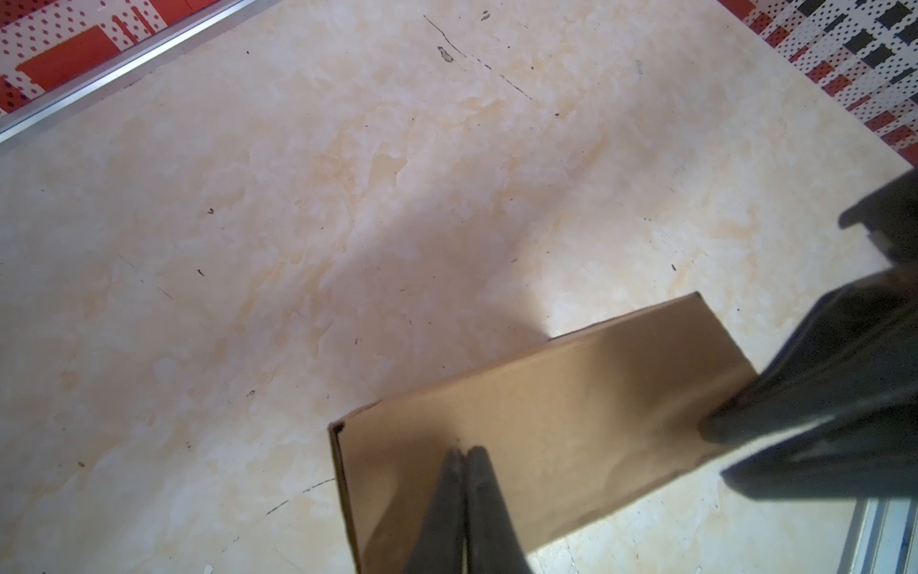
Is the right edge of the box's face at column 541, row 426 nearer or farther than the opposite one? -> farther
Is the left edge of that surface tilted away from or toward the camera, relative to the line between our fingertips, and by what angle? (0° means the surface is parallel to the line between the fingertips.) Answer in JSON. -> {"direction": "toward", "degrees": 7}
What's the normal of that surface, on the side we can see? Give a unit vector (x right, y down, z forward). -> [0.11, -0.39, -0.92]
